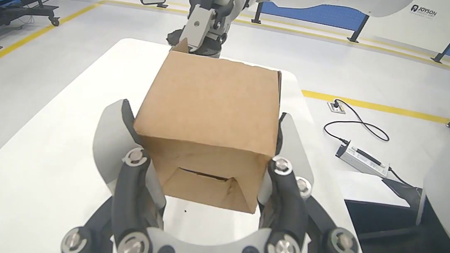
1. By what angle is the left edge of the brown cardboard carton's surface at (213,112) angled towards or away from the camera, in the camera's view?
8° towards the camera
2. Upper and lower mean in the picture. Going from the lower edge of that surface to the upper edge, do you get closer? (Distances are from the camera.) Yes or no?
no
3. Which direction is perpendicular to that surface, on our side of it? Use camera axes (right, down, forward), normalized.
(0.16, -0.53, -0.83)
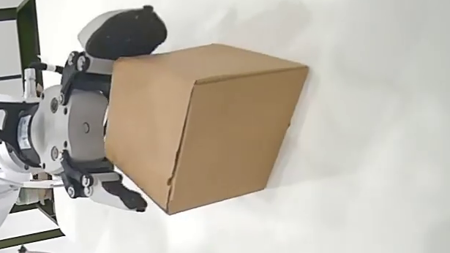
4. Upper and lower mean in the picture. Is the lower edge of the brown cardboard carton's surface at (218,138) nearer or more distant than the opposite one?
more distant
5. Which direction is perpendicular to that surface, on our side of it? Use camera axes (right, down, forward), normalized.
(0.67, 0.30, -0.68)
